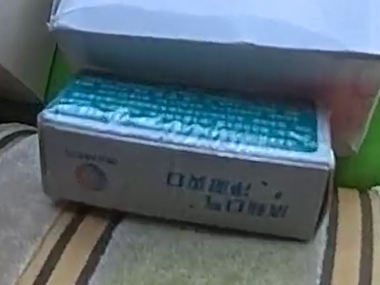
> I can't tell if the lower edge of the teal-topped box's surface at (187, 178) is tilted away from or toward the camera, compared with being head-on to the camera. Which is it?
Away
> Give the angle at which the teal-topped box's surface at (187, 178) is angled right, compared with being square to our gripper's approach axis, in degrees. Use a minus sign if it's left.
-8
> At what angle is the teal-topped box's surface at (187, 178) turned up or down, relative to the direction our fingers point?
Down by 2 deg
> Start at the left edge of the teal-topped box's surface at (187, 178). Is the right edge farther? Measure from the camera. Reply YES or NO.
NO
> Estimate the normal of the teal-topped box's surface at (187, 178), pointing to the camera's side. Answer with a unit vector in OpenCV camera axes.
x=-0.17, y=0.48, z=-0.86
